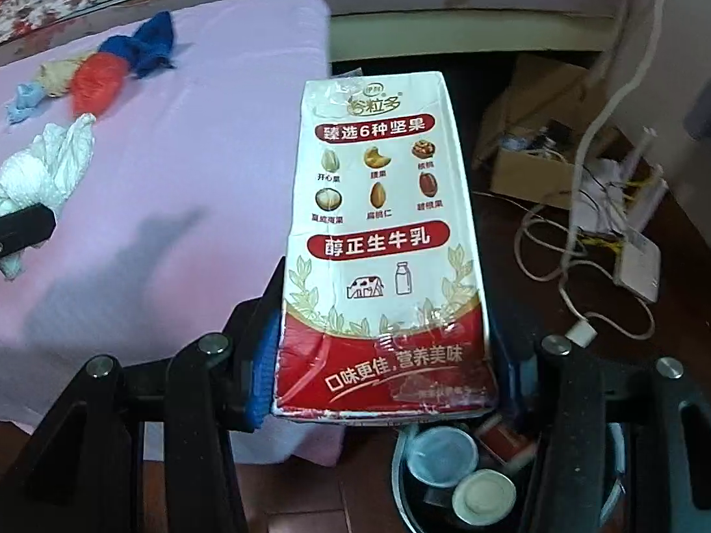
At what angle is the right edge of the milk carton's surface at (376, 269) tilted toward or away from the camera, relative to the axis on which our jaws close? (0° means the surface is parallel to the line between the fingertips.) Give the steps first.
Normal (right, down, forward): [-0.16, -0.36, -0.92]
Line between the fingertips: [1.00, 0.01, -0.06]
Result: toward by 6 degrees
